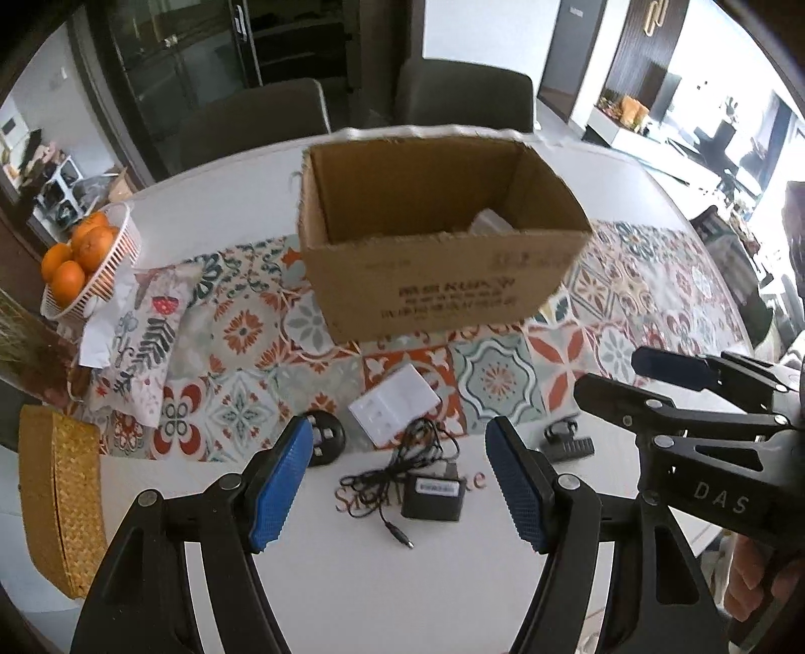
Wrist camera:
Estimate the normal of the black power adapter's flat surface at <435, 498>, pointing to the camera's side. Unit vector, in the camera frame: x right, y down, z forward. (0.09, -0.30, -0.95)
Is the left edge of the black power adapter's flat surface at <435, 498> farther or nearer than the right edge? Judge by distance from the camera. Nearer.
